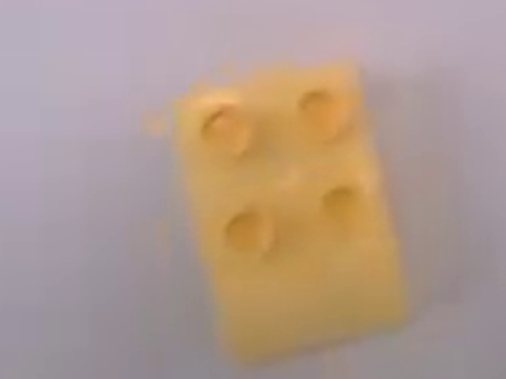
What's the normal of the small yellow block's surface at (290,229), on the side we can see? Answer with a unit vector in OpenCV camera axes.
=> [-0.01, 0.09, -1.00]
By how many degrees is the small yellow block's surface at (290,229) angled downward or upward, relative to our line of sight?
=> down by 7°
